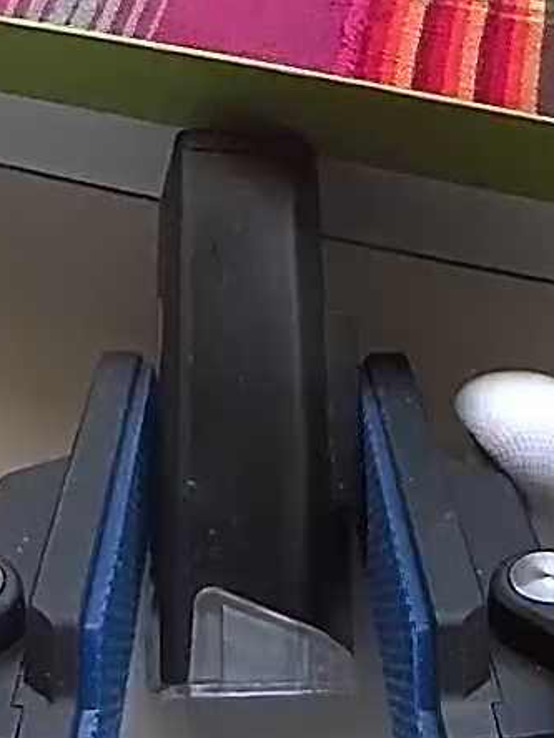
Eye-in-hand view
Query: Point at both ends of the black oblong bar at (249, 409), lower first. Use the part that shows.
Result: (252, 689) and (244, 128)
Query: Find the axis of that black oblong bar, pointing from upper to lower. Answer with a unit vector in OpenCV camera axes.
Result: (0.03, 0.93, -0.36)
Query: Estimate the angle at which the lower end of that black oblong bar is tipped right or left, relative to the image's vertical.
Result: Right by 1°
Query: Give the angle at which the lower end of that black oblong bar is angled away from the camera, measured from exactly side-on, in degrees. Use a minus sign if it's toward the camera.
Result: -21
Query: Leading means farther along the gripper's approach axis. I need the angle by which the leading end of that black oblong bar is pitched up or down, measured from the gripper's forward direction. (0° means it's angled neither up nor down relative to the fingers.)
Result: Up by 40°
